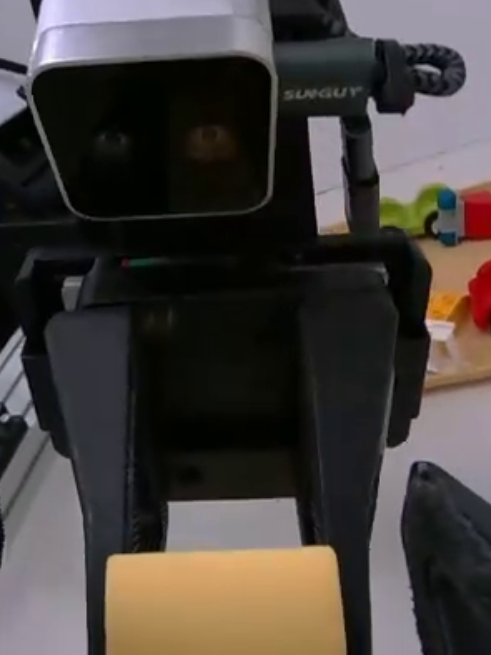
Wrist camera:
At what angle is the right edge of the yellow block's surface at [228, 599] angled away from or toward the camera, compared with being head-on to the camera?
toward by 2°
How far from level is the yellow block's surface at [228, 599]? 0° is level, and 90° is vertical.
41°
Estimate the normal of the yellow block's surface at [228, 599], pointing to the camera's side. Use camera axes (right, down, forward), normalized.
x=0.00, y=-0.37, z=-0.93
